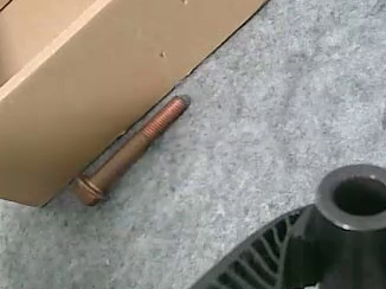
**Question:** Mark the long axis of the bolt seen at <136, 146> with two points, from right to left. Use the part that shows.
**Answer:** <187, 96> and <80, 201>

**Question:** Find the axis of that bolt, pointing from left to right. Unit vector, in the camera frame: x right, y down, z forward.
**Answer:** [0.68, -0.73, -0.08]

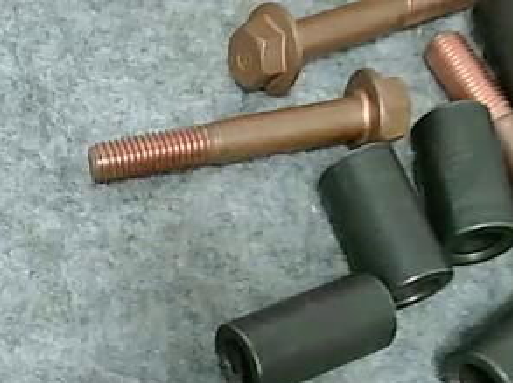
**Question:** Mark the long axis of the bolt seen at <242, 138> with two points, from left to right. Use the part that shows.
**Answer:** <88, 166> and <410, 107>

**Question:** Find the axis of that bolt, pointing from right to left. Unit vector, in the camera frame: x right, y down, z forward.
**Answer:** [-0.94, 0.14, -0.30]

